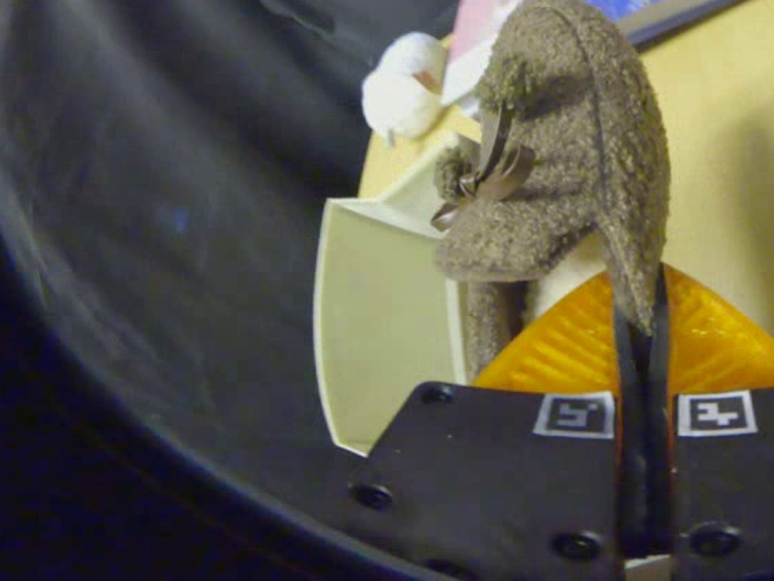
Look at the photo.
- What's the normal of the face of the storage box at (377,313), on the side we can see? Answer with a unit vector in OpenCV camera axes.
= [0.50, -0.08, -0.86]
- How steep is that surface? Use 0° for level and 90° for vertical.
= 89 deg
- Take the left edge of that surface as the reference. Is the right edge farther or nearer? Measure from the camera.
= Farther
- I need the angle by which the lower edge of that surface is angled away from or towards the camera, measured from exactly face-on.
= Towards by 2 deg
